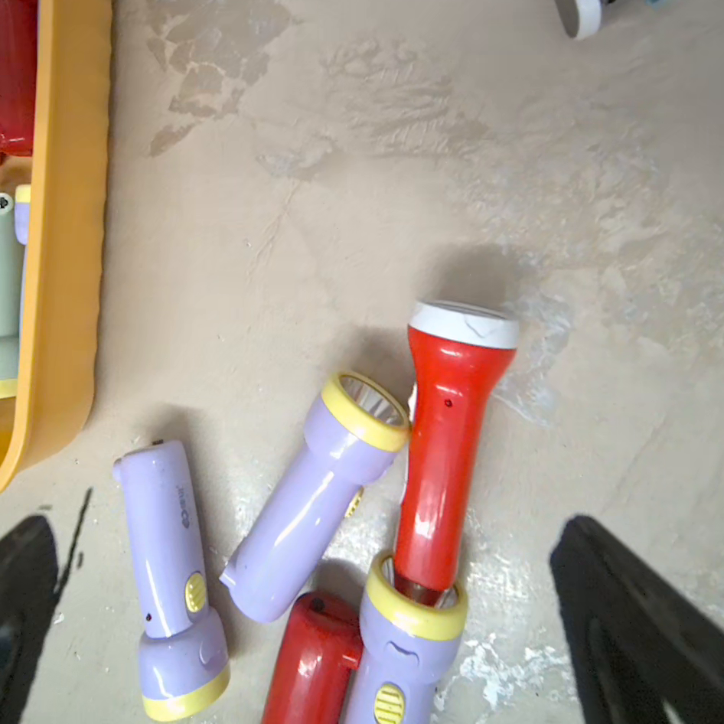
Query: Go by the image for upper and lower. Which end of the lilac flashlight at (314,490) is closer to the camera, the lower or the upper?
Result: upper
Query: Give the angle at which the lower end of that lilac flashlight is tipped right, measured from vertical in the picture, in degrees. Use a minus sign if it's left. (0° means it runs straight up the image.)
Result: -30
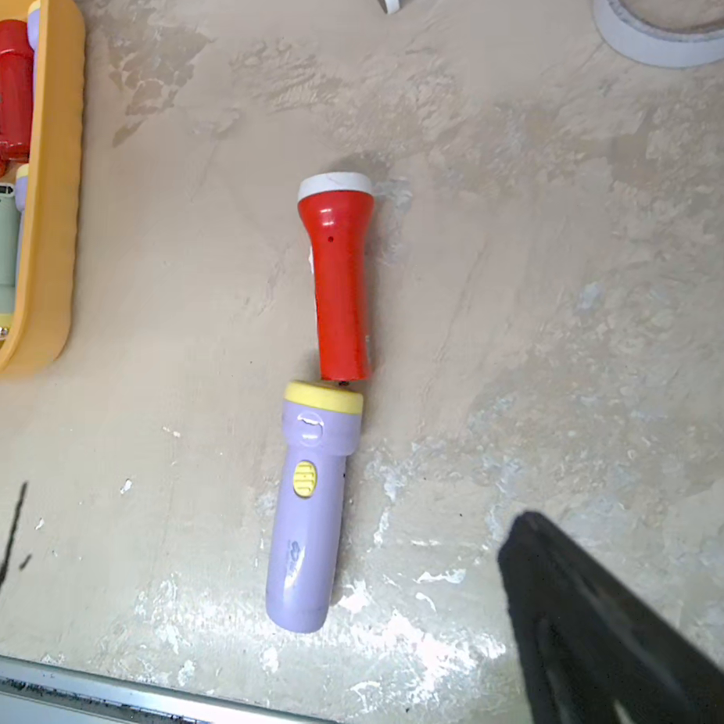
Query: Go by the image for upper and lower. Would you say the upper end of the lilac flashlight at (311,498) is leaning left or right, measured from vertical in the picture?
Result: right
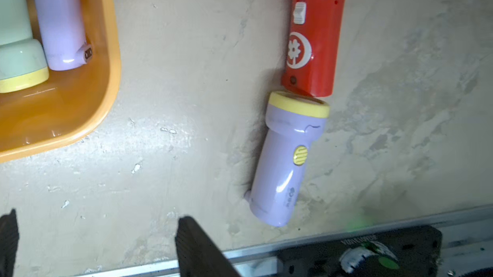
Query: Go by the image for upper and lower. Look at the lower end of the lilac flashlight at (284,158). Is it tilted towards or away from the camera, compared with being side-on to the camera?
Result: away
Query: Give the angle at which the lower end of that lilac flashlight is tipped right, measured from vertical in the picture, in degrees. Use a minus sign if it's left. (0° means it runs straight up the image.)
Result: -16
